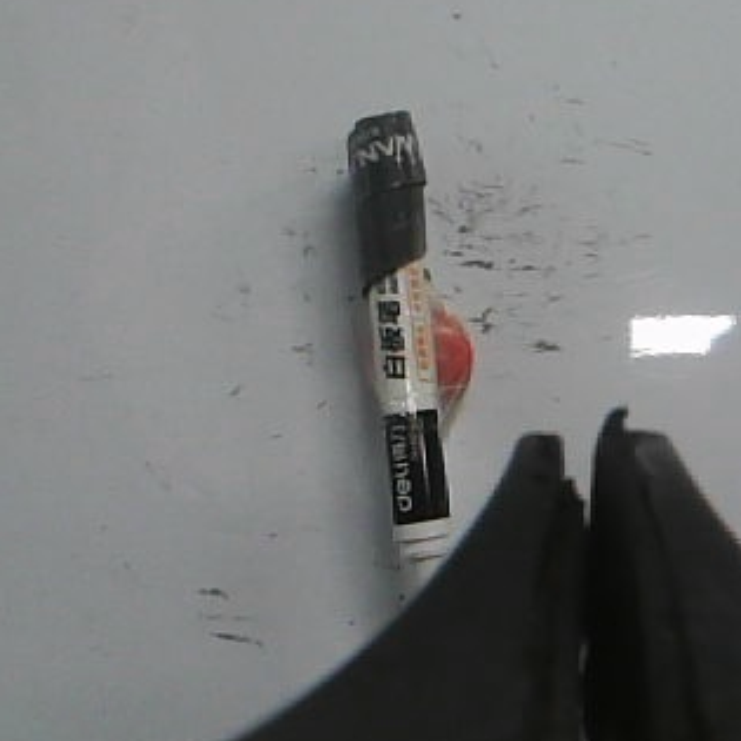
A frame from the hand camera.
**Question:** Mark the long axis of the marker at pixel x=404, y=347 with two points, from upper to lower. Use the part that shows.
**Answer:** x=382, y=113 and x=426, y=589

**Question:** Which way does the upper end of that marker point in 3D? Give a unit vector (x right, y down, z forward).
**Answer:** x=-0.10, y=-0.99, z=0.02

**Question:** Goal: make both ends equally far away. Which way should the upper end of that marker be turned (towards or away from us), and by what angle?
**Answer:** turn it towards us by 2°

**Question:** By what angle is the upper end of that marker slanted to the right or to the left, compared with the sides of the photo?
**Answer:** left by 5°

